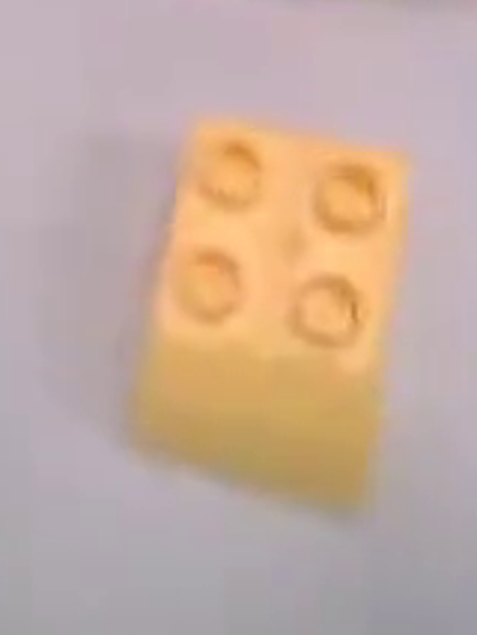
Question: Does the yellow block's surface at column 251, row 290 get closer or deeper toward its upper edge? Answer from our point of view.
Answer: deeper

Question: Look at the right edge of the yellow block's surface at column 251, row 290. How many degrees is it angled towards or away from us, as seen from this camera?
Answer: 2 deg away

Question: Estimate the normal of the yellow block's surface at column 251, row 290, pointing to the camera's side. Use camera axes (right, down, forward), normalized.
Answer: x=0.02, y=-0.14, z=-0.99

